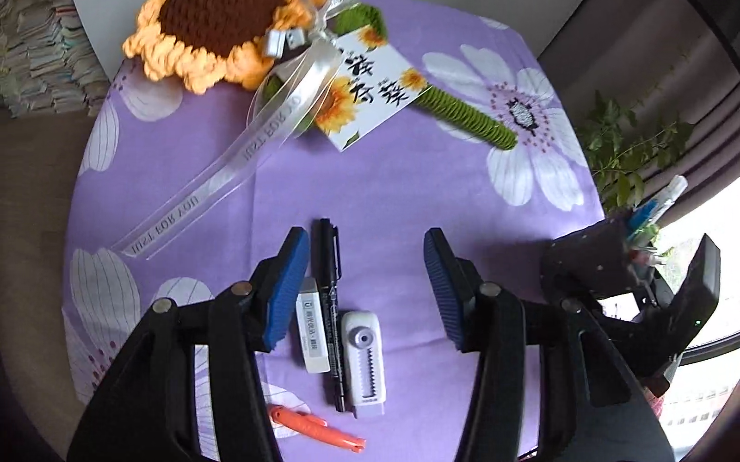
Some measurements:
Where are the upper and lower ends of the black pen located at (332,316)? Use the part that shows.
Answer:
(326,218) and (341,412)
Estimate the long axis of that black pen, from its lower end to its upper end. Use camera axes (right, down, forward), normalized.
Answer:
(-0.09, -0.96, 0.26)
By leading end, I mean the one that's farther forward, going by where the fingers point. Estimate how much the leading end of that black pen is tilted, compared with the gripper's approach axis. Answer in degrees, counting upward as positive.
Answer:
46
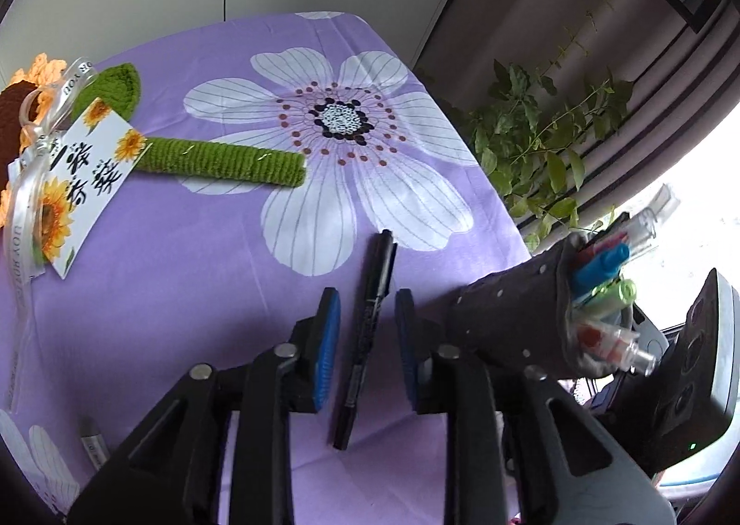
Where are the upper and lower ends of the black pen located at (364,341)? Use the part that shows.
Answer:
(389,230) and (337,449)
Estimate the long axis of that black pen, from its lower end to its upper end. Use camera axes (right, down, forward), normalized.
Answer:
(0.22, -0.92, 0.32)
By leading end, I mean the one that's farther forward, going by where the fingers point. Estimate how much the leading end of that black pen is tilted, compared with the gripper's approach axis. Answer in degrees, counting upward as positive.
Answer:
48
